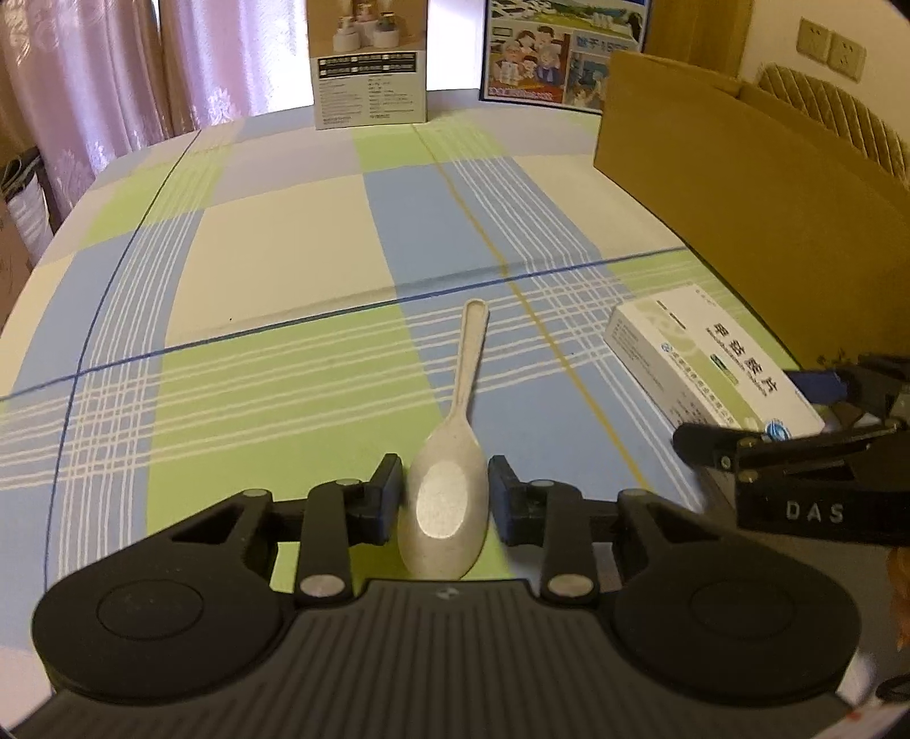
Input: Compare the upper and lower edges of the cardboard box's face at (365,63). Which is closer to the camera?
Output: the upper edge
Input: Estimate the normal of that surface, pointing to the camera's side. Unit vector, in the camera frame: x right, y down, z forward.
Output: (0.13, 0.77, -0.62)
